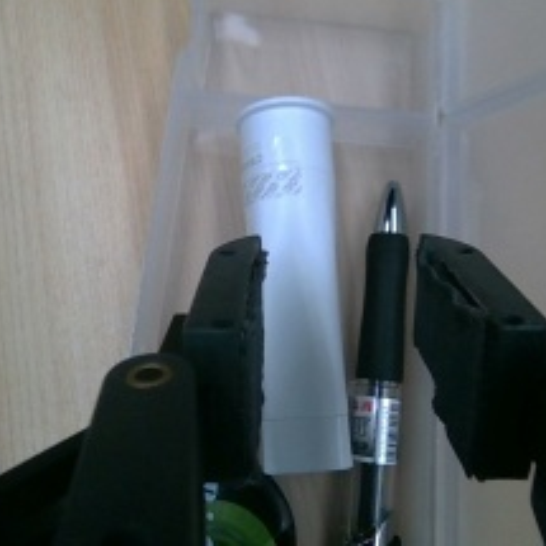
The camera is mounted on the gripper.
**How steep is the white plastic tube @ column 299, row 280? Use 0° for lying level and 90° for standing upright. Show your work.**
Ends: upper column 280, row 97; lower column 319, row 470
Axis, lower to upper (right, down, forward): (-0.10, -0.99, 0.11)
Up: (0.02, -0.20, -0.98)
Result: 5 deg.

